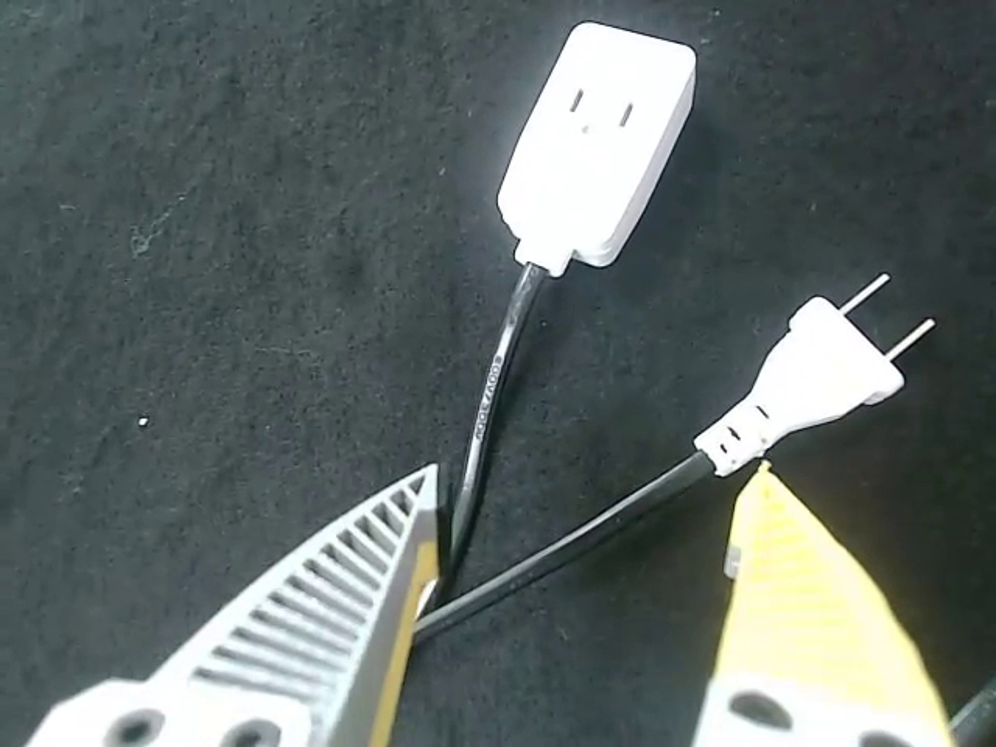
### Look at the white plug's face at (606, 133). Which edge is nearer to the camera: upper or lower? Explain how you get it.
Normal (right, down, forward): (-0.21, -0.13, -0.97)
Result: lower

